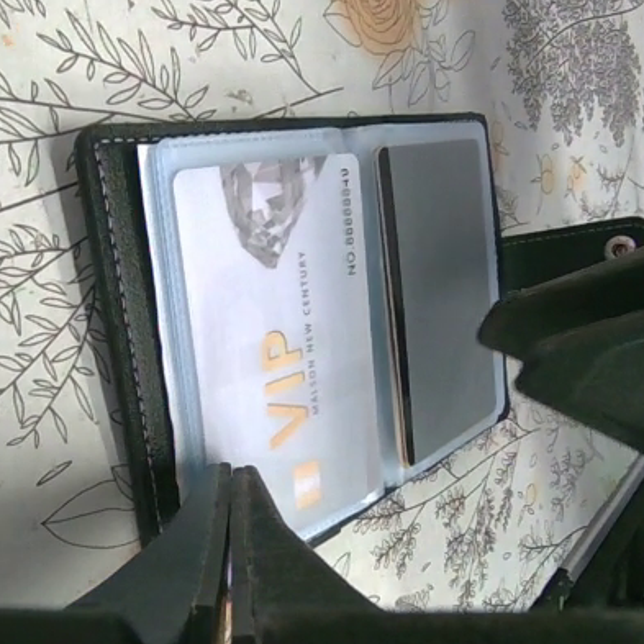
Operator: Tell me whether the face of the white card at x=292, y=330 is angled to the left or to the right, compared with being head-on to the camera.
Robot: Right.
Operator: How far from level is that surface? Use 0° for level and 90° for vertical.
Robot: 3 deg.
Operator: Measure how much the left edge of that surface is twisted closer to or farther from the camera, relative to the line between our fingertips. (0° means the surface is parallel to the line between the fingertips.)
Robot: Closer by 42 deg.
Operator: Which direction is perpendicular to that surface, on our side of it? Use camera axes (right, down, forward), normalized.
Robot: (0.75, 0.03, -0.66)
